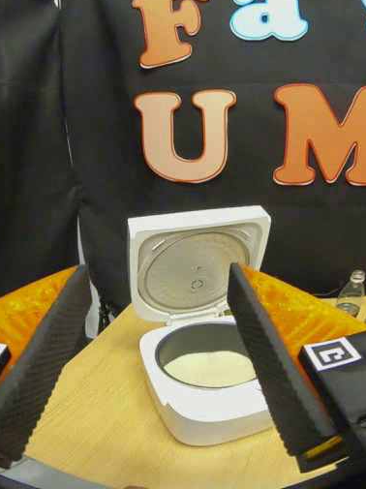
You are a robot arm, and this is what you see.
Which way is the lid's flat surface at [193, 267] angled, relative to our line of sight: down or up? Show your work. Normal (right, down, forward): x=0.32, y=0.52, z=-0.79
Result: Down.
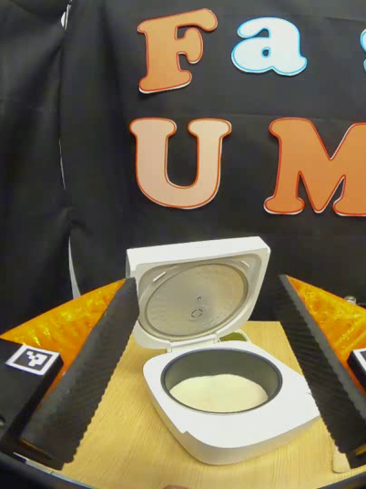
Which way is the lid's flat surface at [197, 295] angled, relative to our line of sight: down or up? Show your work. Normal (right, down, forward): x=0.36, y=0.47, z=-0.81
Result: Down.
